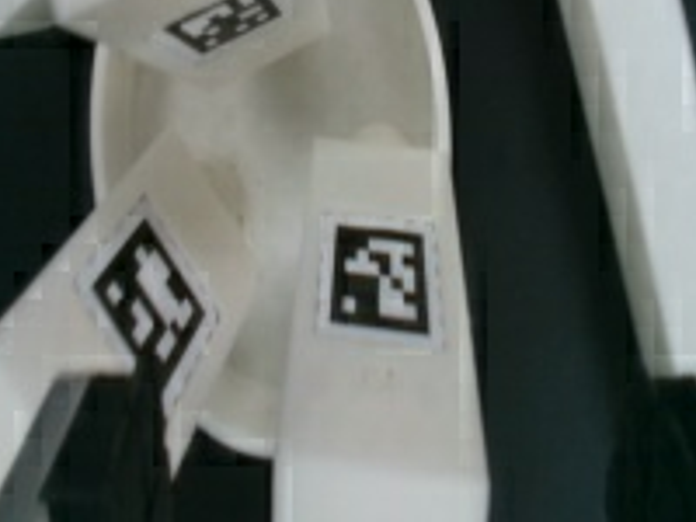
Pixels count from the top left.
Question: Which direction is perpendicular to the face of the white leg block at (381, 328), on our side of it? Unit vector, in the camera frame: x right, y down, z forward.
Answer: x=0.03, y=-0.82, z=-0.58

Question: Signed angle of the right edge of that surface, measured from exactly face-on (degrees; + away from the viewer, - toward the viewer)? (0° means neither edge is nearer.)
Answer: 6

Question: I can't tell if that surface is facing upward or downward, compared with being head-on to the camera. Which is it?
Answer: Up.

